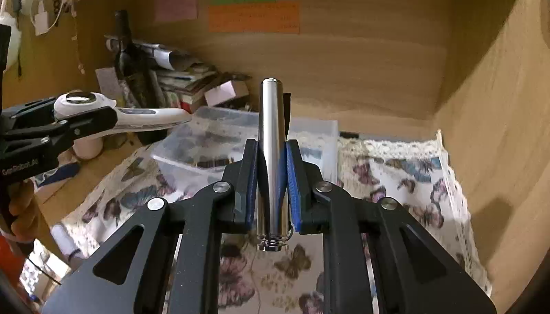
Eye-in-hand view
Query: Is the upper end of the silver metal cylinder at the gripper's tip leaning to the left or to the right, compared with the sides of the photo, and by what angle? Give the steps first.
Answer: Ends: upper (270, 78); lower (274, 251)
Result: To the left by 1 deg.
